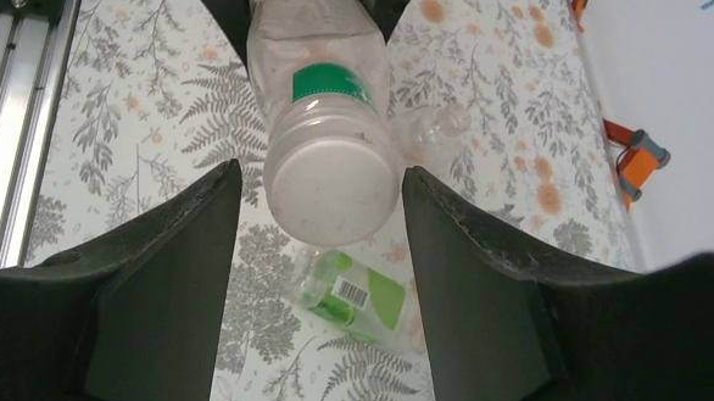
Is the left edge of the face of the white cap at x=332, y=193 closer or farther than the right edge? closer
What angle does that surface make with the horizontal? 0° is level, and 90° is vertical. 48 degrees
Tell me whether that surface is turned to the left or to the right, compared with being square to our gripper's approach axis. to the right
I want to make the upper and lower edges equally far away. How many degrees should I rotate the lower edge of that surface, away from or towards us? turn it 33 degrees towards us
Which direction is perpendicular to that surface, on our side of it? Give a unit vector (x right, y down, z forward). x=0.18, y=0.55, z=-0.82
